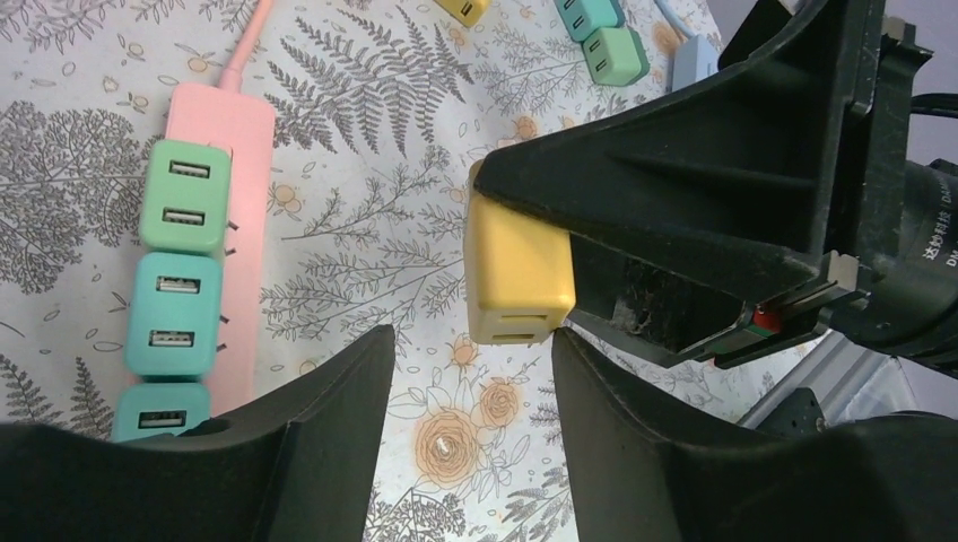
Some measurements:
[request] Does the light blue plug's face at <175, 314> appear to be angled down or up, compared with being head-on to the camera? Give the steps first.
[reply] Normal (right, down, forward): x=0.50, y=-0.24, z=-0.83
Result: Up.
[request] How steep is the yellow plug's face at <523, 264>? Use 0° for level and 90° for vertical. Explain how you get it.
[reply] Normal (right, down, forward): x=0.10, y=-0.23, z=-0.97
Up: x=0.49, y=-0.24, z=-0.84
Result: 24°.
